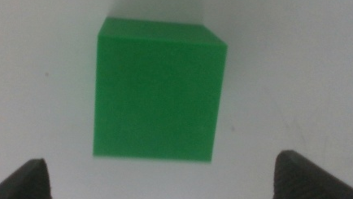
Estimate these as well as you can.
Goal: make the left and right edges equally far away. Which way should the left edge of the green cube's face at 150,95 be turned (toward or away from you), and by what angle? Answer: Turn it away from me by 5°
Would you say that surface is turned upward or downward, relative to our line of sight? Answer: Down
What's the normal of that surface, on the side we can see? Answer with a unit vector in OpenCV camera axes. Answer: [0.14, 0.33, -0.93]
